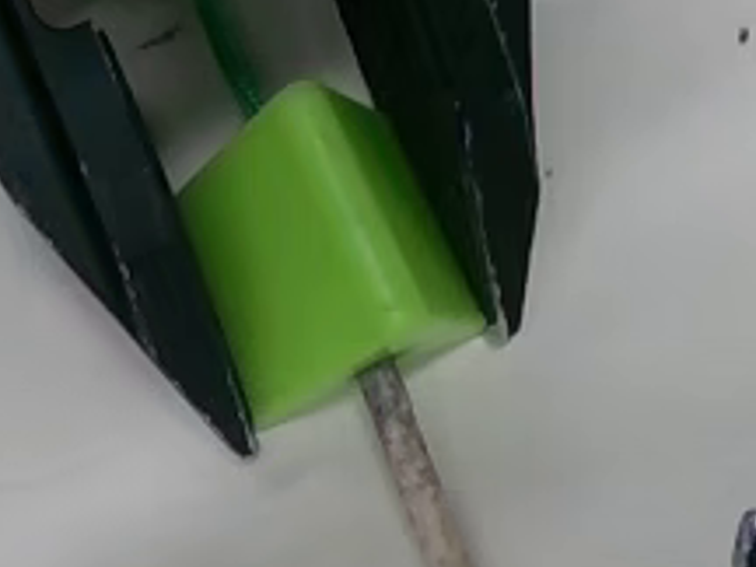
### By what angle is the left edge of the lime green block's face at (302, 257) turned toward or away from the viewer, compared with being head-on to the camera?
Away by 29°.

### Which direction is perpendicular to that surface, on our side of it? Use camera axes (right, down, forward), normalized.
[-0.44, 0.01, -0.90]

